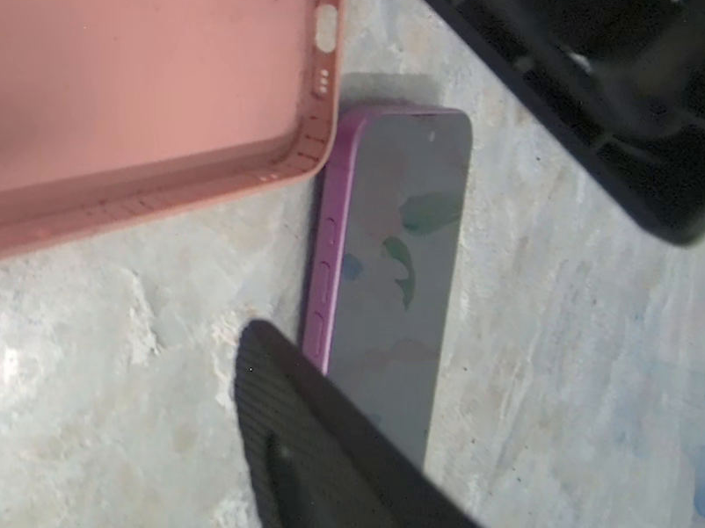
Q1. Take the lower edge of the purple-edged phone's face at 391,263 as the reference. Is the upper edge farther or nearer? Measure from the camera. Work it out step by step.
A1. Normal (right, down, forward): (0.83, 0.34, -0.43)
Result: Nearer

